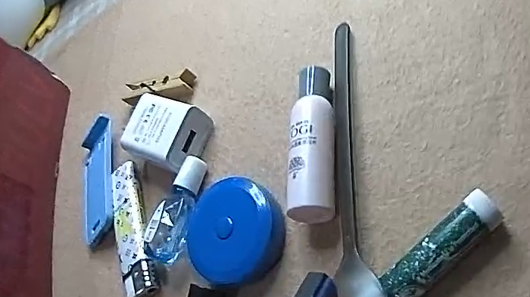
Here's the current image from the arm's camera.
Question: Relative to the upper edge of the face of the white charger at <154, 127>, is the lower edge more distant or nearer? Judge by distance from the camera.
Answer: nearer

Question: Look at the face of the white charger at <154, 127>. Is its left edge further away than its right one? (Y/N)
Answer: Y

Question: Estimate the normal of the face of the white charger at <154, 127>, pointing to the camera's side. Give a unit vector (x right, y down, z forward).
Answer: [-0.51, -0.39, -0.76]

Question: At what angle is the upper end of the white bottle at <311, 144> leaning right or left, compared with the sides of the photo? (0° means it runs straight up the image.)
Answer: 4 degrees right

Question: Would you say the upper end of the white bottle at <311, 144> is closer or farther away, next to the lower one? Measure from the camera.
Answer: farther away

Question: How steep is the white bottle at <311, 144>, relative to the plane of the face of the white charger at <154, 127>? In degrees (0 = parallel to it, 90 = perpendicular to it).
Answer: 5 degrees

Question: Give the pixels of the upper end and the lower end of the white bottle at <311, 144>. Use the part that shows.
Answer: <318, 65> and <307, 224>

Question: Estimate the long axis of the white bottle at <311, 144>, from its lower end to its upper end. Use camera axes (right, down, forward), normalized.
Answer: [0.11, -0.86, 0.50]

